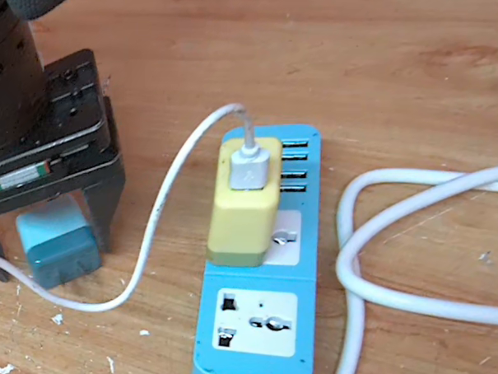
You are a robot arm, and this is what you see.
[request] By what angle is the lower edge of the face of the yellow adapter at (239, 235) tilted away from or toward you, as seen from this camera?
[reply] Away by 49 degrees
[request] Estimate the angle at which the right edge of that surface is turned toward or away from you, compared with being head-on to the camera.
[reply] Toward by 7 degrees
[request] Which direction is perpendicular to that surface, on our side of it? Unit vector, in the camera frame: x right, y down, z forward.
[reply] x=-0.06, y=0.71, z=-0.70
